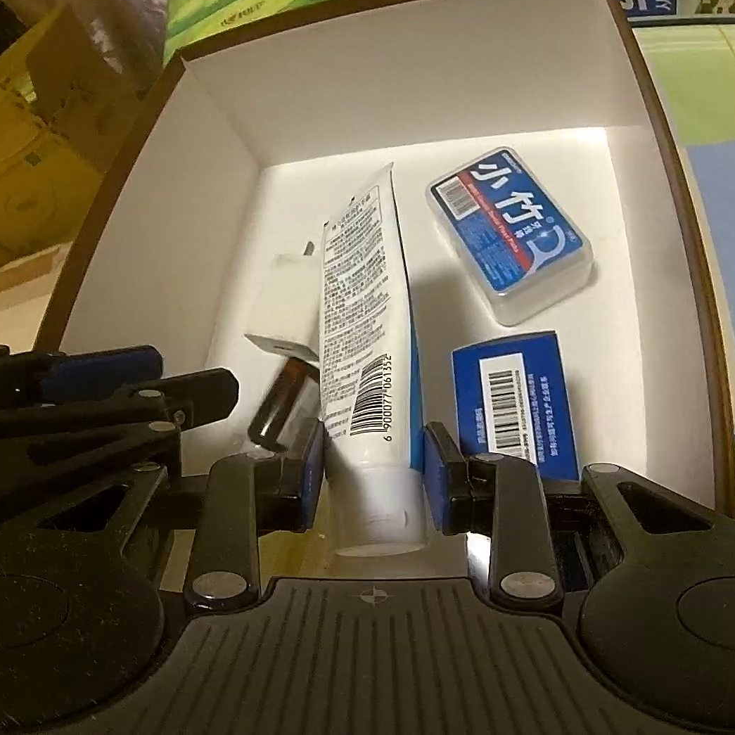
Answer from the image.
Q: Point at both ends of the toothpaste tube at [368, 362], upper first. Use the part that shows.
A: [356, 167] and [380, 555]
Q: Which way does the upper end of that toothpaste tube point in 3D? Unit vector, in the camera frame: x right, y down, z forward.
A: (-0.05, -0.83, 0.55)
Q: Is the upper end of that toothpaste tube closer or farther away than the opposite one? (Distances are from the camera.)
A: farther away
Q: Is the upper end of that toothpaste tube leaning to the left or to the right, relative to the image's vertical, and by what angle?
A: left by 4 degrees
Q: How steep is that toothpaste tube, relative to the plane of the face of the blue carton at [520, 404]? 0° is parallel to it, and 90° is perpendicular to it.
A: 9 degrees
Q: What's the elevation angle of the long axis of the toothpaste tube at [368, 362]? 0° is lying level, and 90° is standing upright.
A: 10 degrees
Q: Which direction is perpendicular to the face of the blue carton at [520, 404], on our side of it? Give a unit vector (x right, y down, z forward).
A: (-0.31, -0.37, -0.87)
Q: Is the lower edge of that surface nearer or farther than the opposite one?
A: nearer
